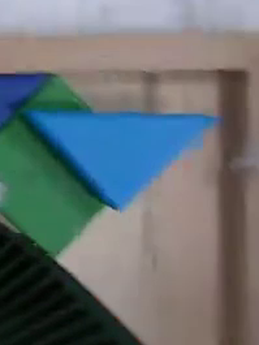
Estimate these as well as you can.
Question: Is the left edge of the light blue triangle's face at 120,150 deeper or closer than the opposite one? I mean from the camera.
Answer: Closer.

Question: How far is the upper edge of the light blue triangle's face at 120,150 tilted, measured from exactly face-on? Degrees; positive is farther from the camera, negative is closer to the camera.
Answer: 2

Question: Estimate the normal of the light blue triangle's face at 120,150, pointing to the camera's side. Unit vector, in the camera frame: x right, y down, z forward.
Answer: [0.47, 0.00, -0.88]

